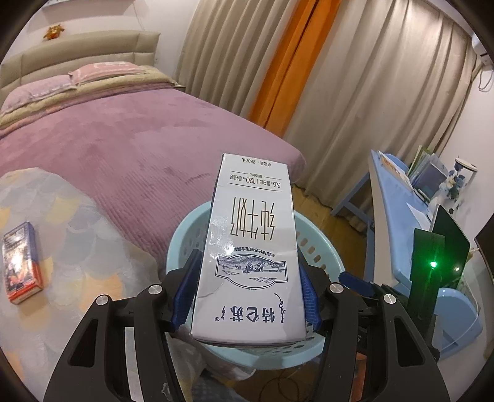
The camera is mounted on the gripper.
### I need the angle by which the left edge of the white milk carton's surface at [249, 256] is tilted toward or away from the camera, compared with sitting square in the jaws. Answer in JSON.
{"direction": "toward", "degrees": 6}

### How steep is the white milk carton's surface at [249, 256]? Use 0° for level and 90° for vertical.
16 degrees

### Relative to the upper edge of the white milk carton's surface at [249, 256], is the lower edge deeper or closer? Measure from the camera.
Closer

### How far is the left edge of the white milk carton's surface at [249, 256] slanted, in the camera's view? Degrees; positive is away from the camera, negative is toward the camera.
-8

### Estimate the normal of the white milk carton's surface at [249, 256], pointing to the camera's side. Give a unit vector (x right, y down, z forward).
[0.11, -0.62, -0.78]

